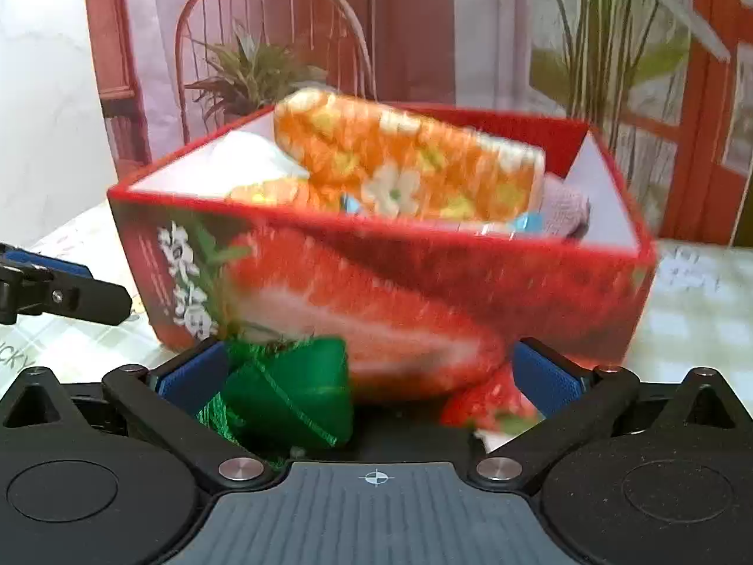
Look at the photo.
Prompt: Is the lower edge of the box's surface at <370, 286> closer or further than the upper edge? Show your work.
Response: Normal (right, down, forward): x=-0.32, y=0.55, z=-0.77
Result: further

